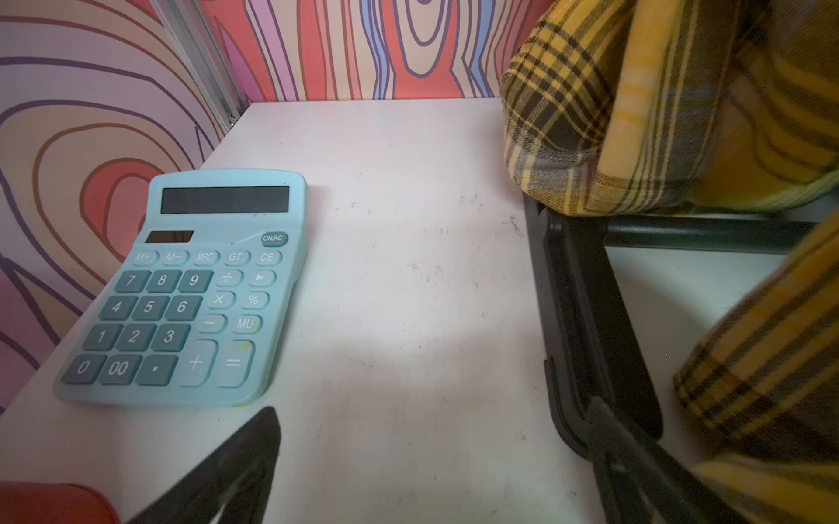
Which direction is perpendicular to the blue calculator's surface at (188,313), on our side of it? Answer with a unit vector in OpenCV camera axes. [-0.04, -0.49, -0.87]
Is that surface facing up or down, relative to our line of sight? up
